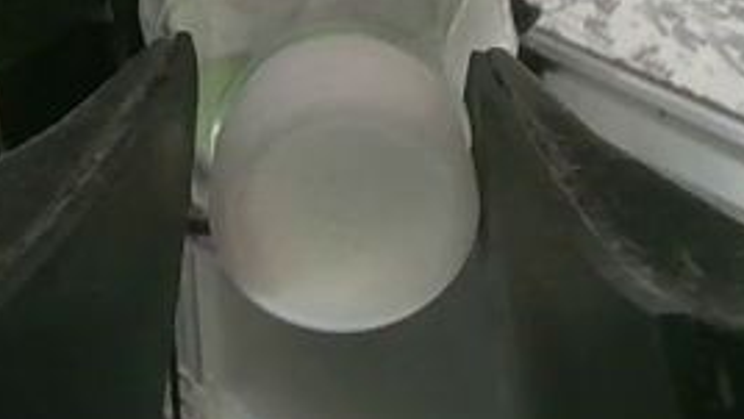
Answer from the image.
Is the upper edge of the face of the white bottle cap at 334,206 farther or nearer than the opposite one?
Nearer.
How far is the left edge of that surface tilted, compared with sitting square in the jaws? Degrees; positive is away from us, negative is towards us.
2
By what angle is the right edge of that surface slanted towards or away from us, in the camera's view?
Towards by 3°.
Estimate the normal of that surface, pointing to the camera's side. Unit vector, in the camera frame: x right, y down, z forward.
x=-0.01, y=0.42, z=-0.91
